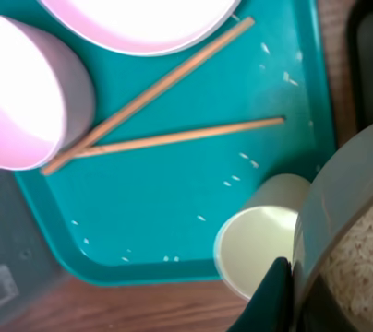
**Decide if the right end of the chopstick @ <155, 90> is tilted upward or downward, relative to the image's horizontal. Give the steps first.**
Ends: right <253, 19>; left <43, 173>
Result: Up

